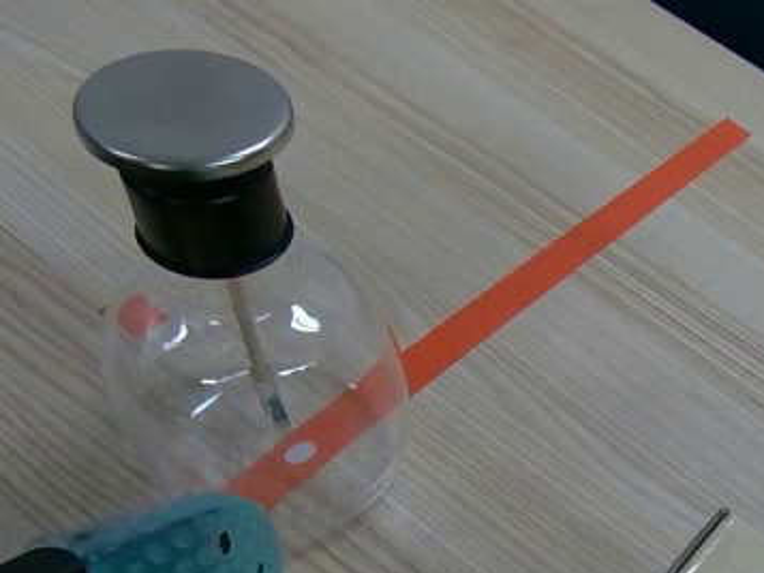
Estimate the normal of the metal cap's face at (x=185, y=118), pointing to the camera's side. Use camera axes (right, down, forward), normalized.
x=-0.09, y=-0.71, z=-0.70
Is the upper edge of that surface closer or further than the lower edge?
Further.
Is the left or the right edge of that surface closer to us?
The right edge.
